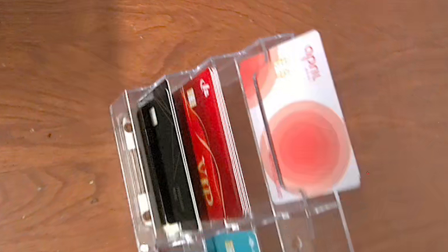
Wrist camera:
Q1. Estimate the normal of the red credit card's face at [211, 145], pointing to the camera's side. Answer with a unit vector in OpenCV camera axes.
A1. [-0.74, 0.12, -0.66]

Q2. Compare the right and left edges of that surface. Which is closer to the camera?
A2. Right.

